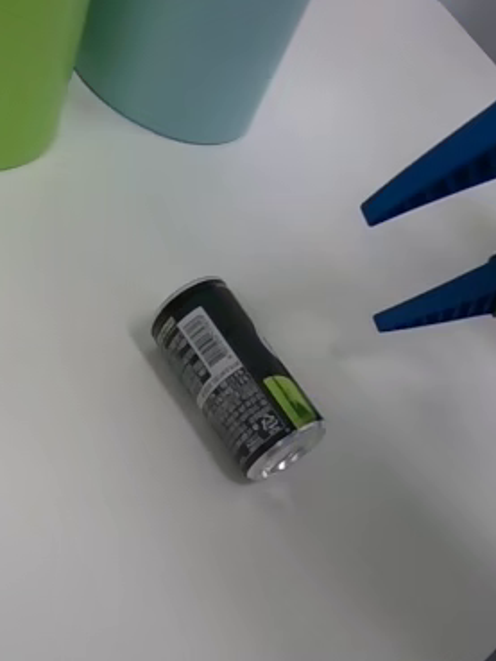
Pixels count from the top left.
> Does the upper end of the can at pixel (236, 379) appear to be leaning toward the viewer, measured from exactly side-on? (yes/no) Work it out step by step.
Ends: upper (178, 290); lower (291, 464)
Axis, lower to upper (right, down, forward): x=-0.53, y=-0.75, z=0.40
Result: no
